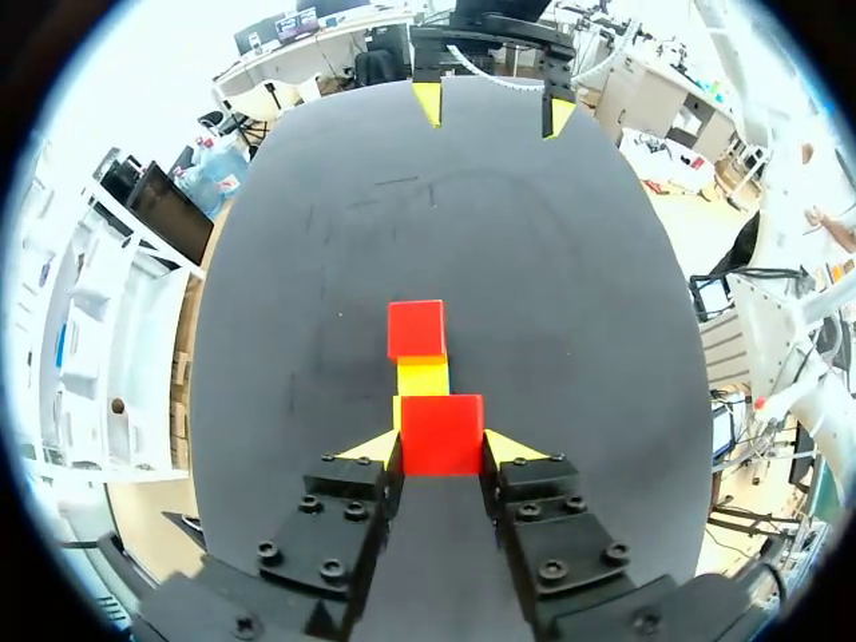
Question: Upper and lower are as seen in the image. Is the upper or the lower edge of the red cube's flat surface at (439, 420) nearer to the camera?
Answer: The lower edge

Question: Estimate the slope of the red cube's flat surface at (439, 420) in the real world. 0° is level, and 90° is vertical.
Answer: 19 degrees

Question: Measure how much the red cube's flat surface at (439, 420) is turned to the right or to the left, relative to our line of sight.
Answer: 1 degree to the left

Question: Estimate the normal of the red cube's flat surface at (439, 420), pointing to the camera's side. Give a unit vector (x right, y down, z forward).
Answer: x=-0.05, y=-0.60, z=-0.80

